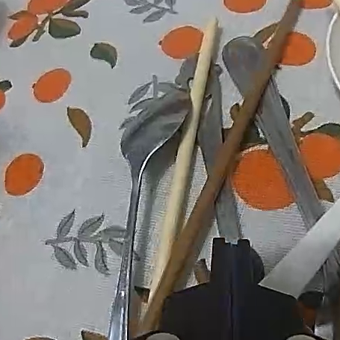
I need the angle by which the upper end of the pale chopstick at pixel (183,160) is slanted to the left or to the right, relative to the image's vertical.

To the right by 12°.

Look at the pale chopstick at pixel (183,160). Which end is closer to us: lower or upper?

The lower end.

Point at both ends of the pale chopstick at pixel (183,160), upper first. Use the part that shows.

(215,18) and (155,302)

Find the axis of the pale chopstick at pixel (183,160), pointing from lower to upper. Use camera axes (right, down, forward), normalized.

x=0.20, y=-0.88, z=0.44

